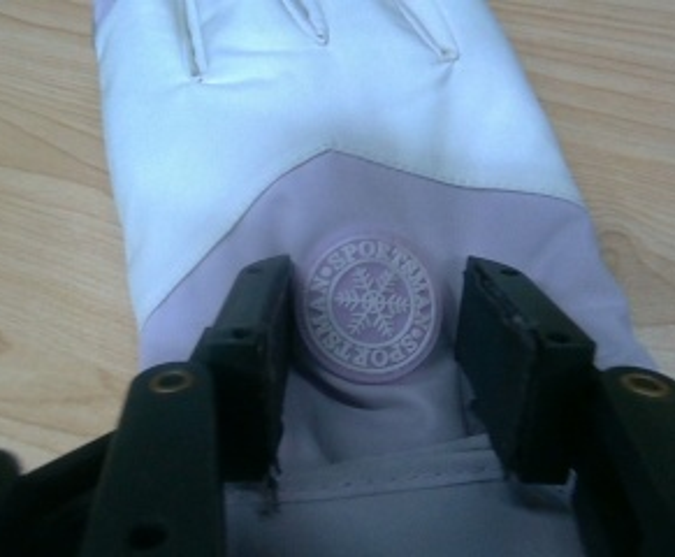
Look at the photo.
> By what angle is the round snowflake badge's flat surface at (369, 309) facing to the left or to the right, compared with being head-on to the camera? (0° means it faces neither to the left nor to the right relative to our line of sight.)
right by 4°
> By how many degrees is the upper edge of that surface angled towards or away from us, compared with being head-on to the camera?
away by 2°
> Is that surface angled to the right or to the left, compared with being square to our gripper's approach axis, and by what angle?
left by 2°
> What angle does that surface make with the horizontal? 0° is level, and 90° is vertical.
20°
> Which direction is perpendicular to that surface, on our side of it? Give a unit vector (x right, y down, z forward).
(0.00, -0.10, -0.99)
